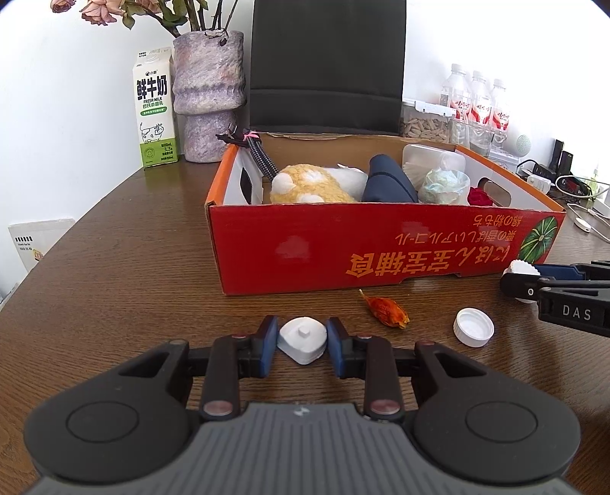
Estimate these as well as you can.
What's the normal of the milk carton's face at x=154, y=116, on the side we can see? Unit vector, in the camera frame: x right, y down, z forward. (0.28, 0.52, -0.81)
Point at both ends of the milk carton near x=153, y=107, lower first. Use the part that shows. x=160, y=165 and x=151, y=49
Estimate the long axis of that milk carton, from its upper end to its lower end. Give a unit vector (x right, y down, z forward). (-0.03, 0.85, 0.53)
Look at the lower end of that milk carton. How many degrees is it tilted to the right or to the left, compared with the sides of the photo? 4 degrees to the right.
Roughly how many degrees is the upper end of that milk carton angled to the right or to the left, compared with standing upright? 1 degree to the right.
